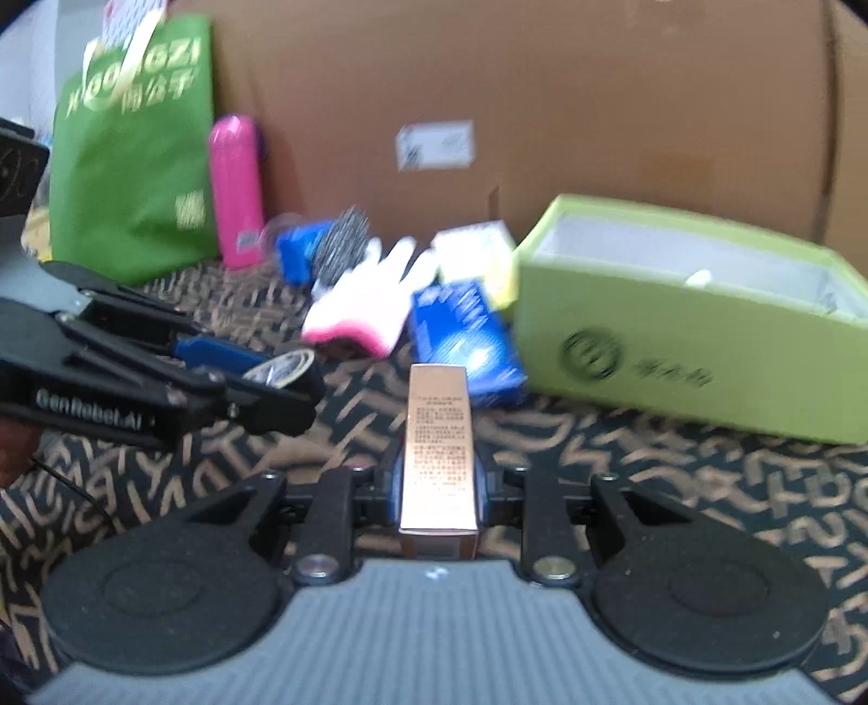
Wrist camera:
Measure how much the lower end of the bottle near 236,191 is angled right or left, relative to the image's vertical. Right by 6 degrees.
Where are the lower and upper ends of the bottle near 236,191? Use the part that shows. 246,267 and 231,114
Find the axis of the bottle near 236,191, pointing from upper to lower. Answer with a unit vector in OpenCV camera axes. x=0.03, y=0.90, z=0.44
